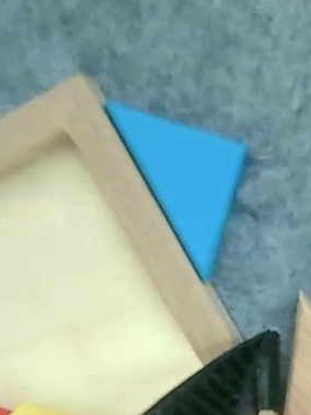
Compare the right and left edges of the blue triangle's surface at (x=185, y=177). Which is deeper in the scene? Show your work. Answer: Normal (right, down, forward): (-0.26, -0.01, -0.96)
Result: The left edge
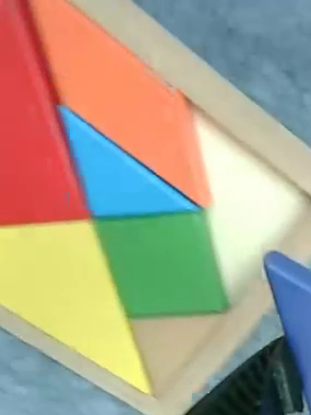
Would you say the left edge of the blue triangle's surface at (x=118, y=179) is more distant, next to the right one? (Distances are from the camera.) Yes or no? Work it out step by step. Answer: Normal (right, down, forward): (-0.37, 0.31, -0.88)
Result: Yes
